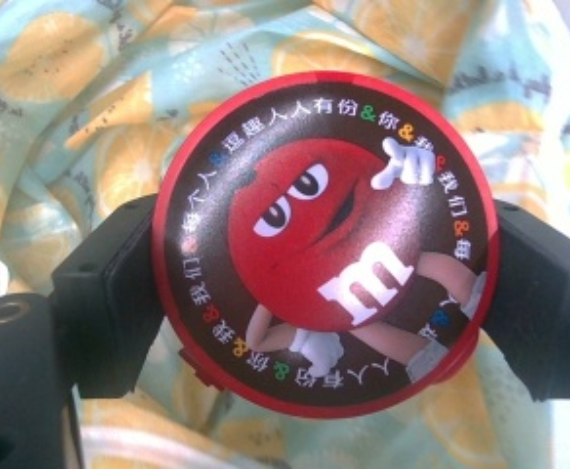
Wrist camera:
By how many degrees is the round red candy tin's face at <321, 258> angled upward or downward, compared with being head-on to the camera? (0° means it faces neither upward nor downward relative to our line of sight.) 5 degrees downward
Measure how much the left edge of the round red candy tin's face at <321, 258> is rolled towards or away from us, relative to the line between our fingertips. 1 degree away from us
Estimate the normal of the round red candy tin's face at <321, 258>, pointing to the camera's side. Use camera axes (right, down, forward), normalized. (-0.02, 0.04, -1.00)
